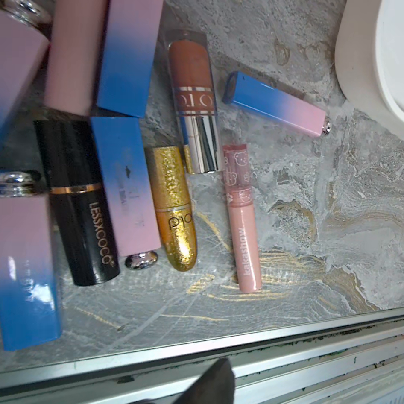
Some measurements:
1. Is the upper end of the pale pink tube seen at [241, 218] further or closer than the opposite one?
closer
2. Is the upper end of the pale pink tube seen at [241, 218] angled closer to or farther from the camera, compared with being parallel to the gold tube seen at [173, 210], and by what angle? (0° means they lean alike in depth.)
2° closer to the camera
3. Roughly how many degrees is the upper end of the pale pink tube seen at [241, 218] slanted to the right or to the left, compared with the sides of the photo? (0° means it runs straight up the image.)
7° to the left
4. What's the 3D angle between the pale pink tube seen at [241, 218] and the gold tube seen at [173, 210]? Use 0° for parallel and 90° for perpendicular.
2°
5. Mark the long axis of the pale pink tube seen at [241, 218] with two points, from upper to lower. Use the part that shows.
[232, 145] and [250, 292]
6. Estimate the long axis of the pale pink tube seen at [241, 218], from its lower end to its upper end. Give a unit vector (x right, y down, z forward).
[-0.14, -0.97, -0.22]
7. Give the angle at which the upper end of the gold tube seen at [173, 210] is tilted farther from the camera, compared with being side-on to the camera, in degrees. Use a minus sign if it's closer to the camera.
-12
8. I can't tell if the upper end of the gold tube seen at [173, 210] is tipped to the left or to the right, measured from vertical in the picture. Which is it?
to the left
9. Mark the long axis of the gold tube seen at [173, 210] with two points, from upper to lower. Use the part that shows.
[160, 147] and [185, 271]
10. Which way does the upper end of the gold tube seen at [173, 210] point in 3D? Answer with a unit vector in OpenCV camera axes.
[-0.15, -0.97, -0.18]
